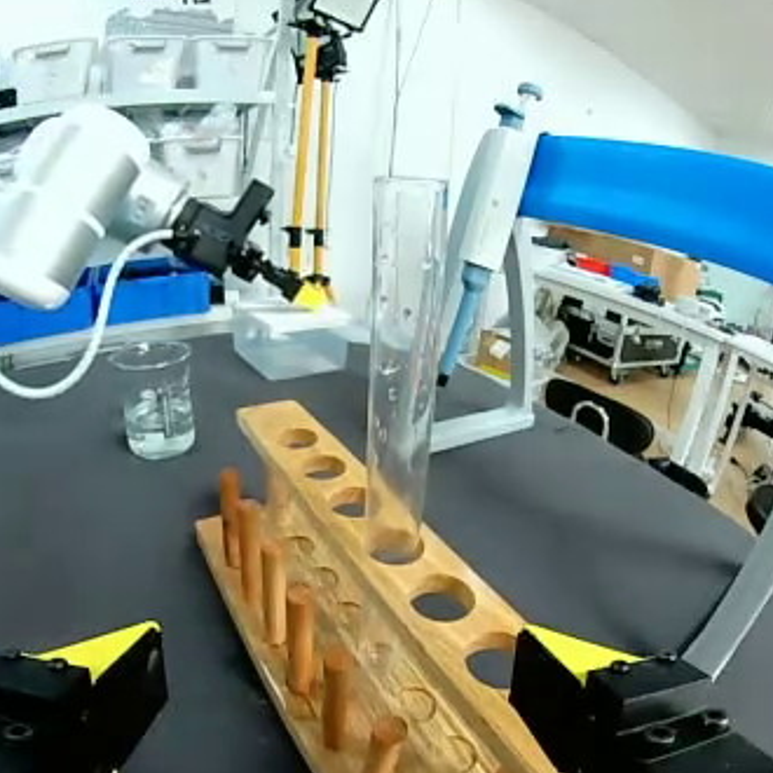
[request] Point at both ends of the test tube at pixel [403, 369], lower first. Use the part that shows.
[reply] [388, 561] and [413, 177]
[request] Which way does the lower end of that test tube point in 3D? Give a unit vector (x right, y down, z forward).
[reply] x=-0.05, y=0.92, z=0.39
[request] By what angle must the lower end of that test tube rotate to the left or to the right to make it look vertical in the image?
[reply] turn it right by 4 deg
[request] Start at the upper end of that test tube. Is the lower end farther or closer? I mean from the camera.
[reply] farther
